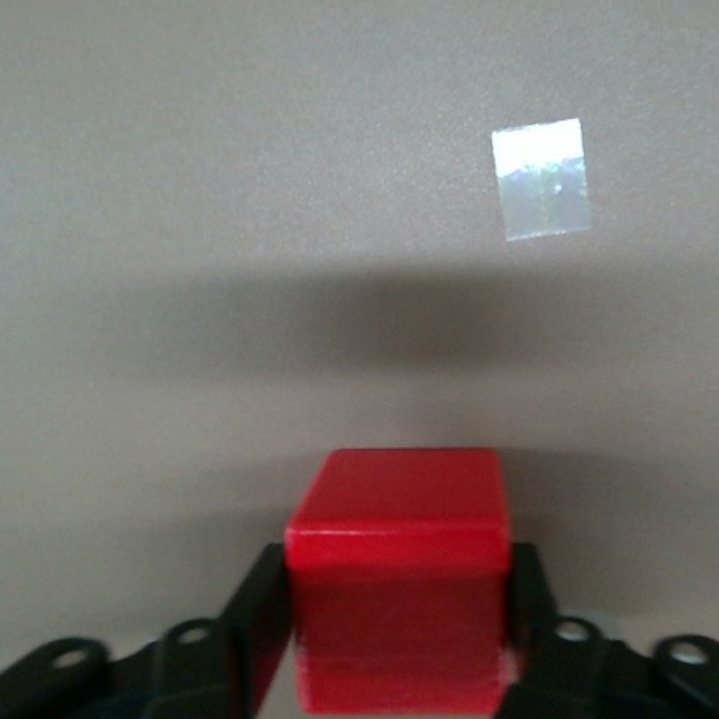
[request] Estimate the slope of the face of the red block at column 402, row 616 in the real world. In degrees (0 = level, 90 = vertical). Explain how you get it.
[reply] Normal (right, down, forward): (-0.14, 0.16, -0.98)
Up: (-0.14, 0.19, -0.97)
Result: 2 deg.
